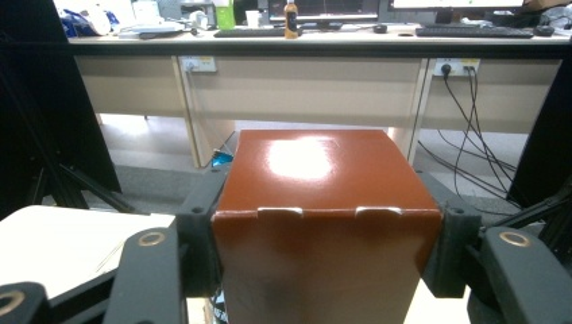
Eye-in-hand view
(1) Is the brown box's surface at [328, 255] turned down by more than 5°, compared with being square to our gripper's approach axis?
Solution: Yes
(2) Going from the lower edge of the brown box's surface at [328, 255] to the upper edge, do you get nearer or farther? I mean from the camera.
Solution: Nearer
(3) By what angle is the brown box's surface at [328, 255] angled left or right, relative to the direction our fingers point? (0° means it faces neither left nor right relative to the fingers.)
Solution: 2° right
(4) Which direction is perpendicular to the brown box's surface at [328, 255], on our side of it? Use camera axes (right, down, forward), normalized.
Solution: (0.03, 0.51, -0.86)
